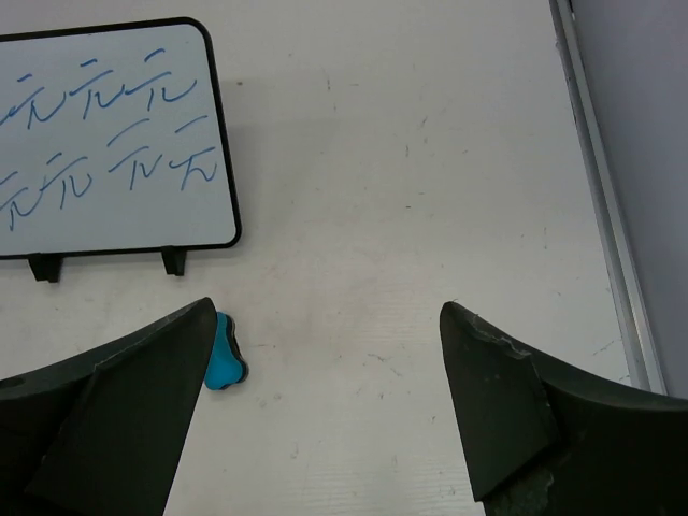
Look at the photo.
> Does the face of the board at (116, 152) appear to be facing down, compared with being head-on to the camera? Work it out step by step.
Normal (right, down, forward): [-0.06, 0.35, -0.93]
Result: yes
